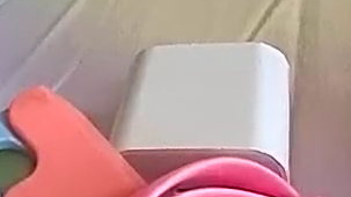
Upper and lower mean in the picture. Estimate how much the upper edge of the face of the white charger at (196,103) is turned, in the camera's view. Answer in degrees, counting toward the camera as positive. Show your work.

Normal (right, down, forward): [-0.14, -0.78, -0.61]
Result: -51

